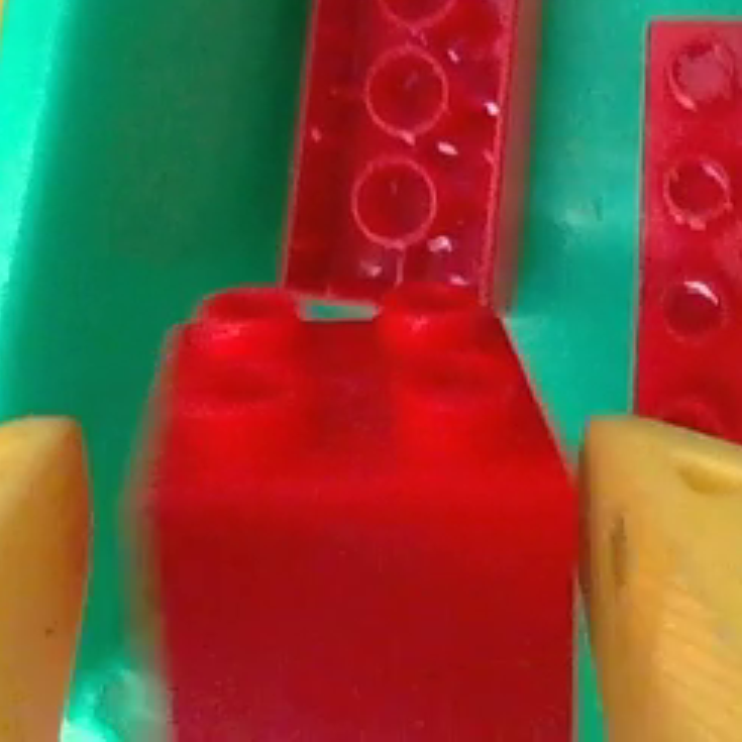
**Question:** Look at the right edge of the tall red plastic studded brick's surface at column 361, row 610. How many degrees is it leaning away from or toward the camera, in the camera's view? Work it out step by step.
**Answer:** Normal (right, down, forward): x=-0.02, y=0.49, z=-0.87
Result: toward the camera by 2°

